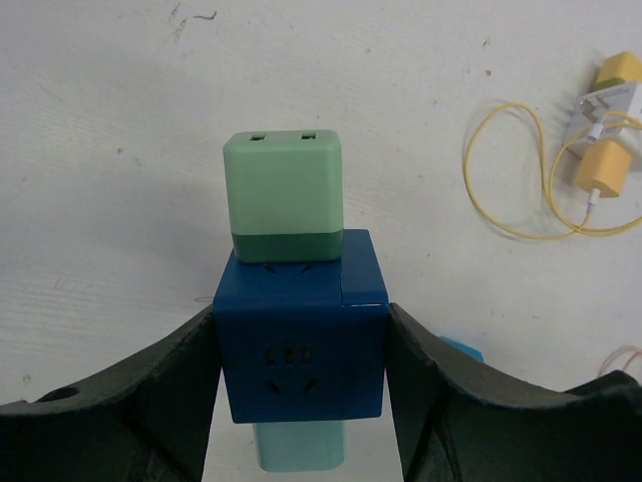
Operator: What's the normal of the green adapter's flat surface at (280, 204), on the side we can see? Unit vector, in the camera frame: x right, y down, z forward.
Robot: x=0.06, y=0.39, z=-0.92
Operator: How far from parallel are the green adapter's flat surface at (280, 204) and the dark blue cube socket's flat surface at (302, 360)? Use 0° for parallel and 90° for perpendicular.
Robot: 3 degrees
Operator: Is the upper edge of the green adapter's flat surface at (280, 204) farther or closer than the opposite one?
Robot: Closer
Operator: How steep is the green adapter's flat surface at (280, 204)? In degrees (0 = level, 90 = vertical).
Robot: 26 degrees
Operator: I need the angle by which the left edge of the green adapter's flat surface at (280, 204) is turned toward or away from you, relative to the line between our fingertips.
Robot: 3 degrees toward
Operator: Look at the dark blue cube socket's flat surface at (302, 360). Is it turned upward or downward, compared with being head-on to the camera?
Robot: Down
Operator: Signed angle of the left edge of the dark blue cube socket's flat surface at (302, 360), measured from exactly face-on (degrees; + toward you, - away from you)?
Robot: 0
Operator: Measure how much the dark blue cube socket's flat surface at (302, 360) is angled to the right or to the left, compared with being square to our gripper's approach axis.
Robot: 3 degrees right
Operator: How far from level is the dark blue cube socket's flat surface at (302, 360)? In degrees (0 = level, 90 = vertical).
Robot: 25 degrees
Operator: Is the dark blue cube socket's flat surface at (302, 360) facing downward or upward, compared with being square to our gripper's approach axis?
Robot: Up
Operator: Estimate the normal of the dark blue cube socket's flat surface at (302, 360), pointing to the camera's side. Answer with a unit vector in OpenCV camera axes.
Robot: x=0.04, y=0.34, z=-0.94
